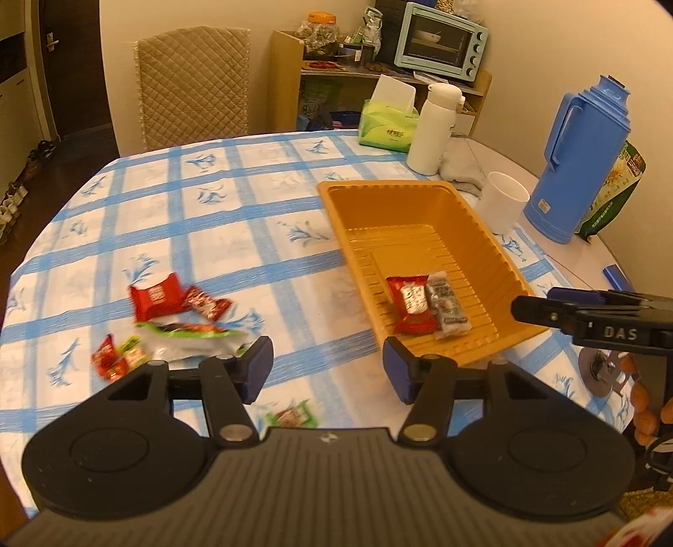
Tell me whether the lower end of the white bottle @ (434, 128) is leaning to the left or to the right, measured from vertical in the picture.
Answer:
Left
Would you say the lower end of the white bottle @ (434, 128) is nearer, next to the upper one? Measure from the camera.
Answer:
Nope
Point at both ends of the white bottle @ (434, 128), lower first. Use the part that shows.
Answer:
(419, 173) and (449, 83)
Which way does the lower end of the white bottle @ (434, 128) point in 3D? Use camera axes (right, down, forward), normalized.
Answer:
x=-0.16, y=0.65, z=0.74
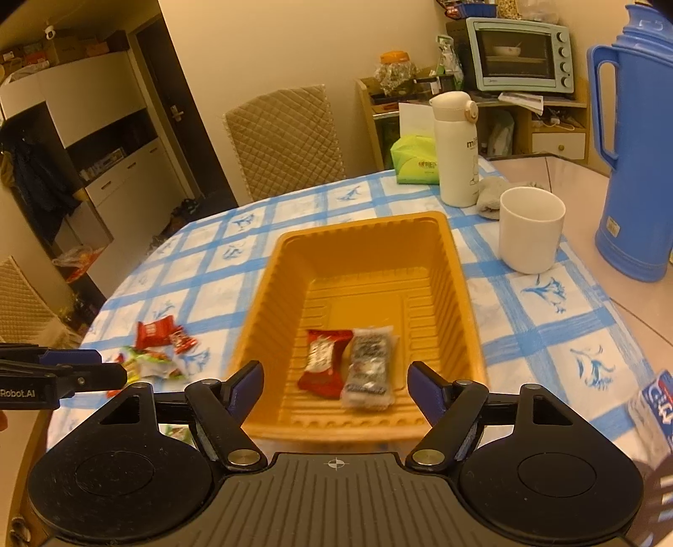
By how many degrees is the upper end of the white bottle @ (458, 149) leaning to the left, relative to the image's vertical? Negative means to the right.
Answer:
3
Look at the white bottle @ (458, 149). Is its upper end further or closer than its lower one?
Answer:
Closer
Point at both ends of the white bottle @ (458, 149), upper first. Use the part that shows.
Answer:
(453, 91) and (459, 207)
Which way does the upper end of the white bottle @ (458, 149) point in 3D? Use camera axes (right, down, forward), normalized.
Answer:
x=-0.21, y=-0.76, z=-0.61
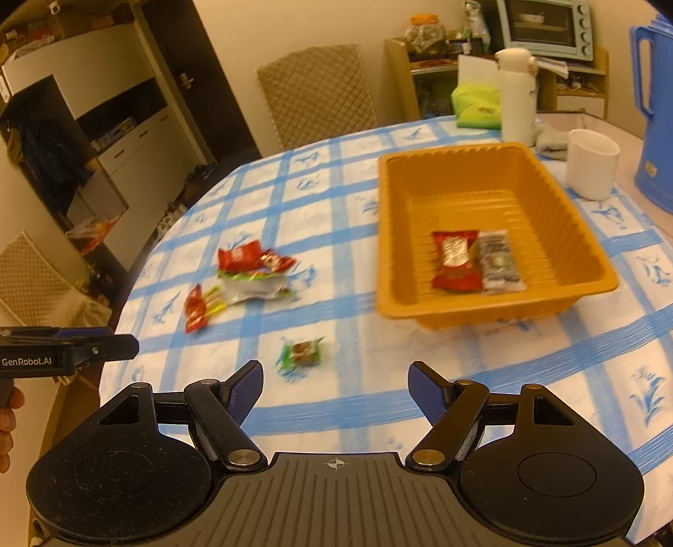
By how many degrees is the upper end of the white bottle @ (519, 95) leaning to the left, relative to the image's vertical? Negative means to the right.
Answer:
-1
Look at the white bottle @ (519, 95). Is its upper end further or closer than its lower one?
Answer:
Closer
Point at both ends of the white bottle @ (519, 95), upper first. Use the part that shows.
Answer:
(519, 47) and (516, 144)
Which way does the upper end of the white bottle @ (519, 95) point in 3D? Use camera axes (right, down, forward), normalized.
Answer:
x=-0.21, y=-0.67, z=-0.71
